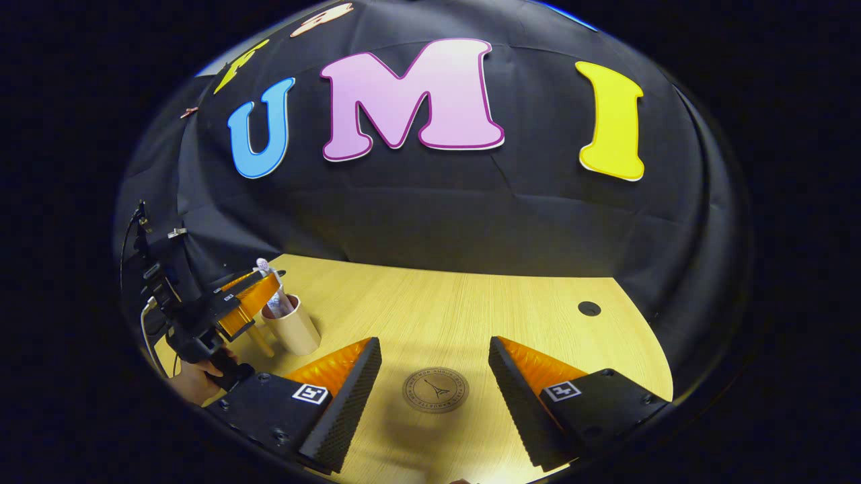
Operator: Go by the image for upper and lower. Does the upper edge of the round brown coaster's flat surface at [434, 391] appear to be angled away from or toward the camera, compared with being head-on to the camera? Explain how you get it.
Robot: Normal (right, down, forward): (-0.03, -0.91, -0.42)
Result: away
